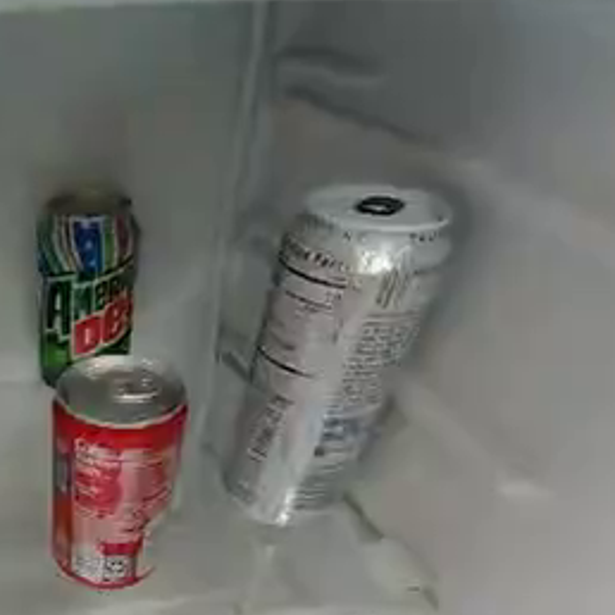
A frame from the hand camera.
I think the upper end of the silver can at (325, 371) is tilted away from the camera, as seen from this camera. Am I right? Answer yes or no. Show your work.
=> Ends: upper (386, 185); lower (273, 524)
Axis, lower to upper (right, down, forward): [0.18, -0.91, -0.37]
Result: No
